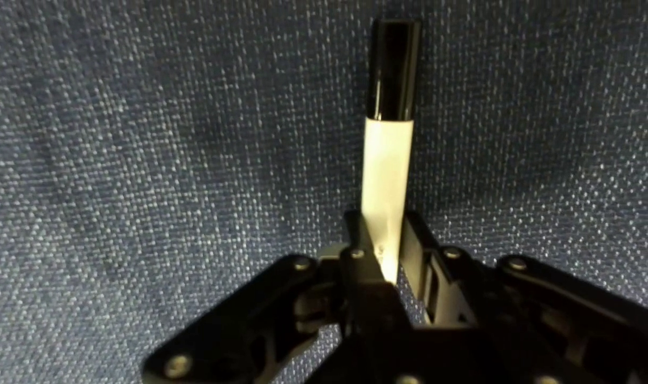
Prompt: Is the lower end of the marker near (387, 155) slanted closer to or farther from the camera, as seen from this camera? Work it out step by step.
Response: Ends: lower (379, 282); upper (395, 19)
Axis, upper to lower (right, down, forward): x=0.00, y=0.94, z=0.33
Result: Farther

